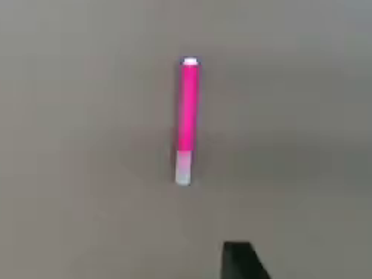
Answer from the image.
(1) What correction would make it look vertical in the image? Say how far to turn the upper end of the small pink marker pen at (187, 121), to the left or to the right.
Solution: turn it to the left by 4°
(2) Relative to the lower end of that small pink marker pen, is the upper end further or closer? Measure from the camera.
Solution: closer
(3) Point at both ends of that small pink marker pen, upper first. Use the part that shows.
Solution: (191, 58) and (182, 185)
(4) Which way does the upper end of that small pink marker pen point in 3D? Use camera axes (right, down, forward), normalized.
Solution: (0.08, -0.97, -0.25)
